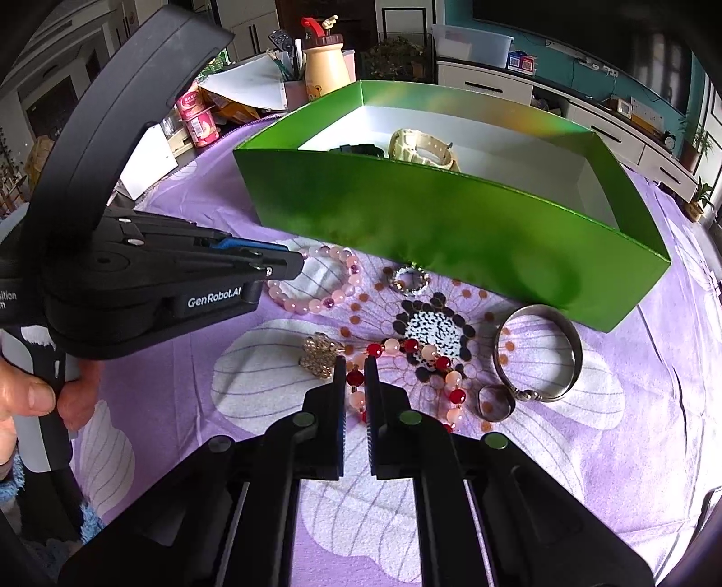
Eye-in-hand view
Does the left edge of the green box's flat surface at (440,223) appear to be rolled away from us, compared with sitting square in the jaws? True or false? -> True
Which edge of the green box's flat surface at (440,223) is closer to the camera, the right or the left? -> Right
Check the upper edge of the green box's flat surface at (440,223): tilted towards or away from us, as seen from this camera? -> Towards
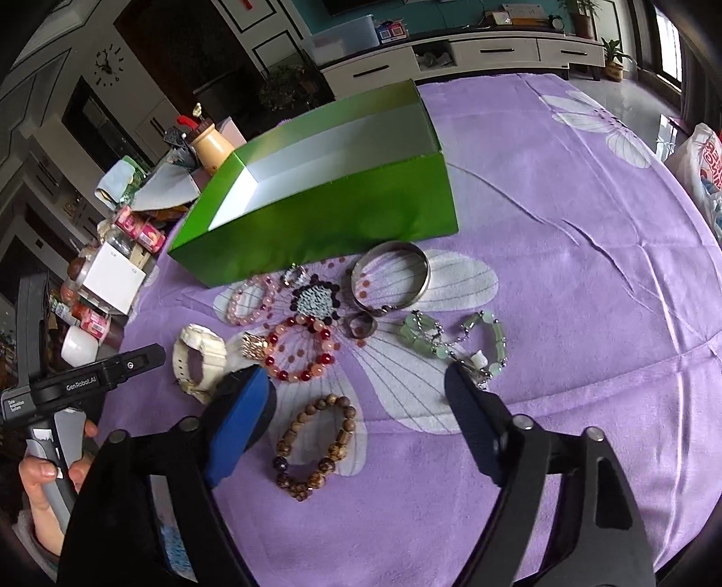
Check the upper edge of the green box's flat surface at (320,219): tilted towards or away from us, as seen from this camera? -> Towards
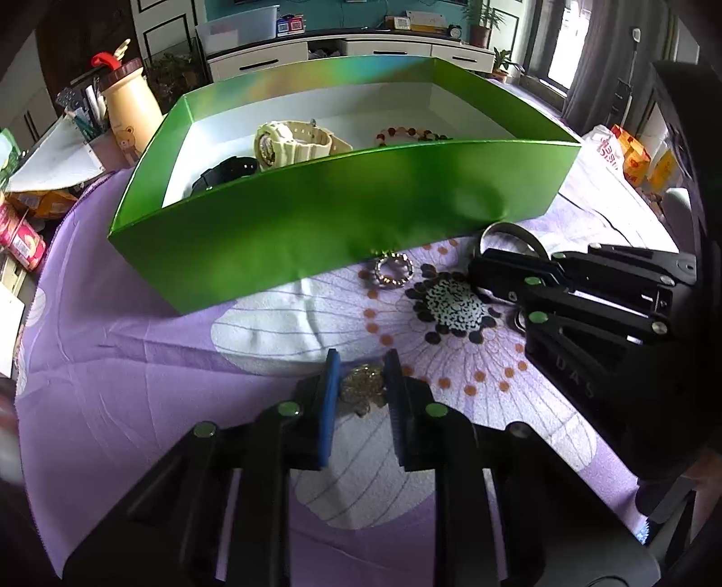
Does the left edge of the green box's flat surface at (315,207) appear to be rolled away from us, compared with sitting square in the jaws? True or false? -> False
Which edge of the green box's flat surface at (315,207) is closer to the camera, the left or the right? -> Left
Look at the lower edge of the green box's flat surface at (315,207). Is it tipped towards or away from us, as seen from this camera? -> Away
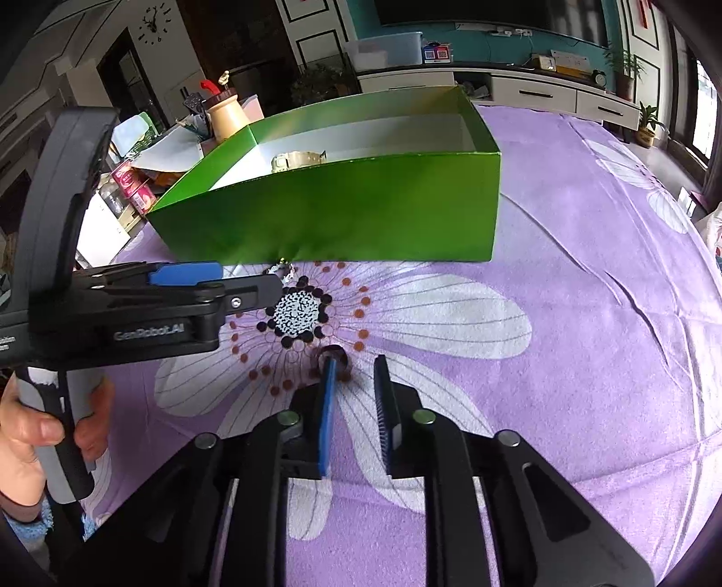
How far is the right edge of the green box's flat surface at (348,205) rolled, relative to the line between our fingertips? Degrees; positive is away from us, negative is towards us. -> -12
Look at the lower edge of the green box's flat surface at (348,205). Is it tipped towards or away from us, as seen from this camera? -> Away
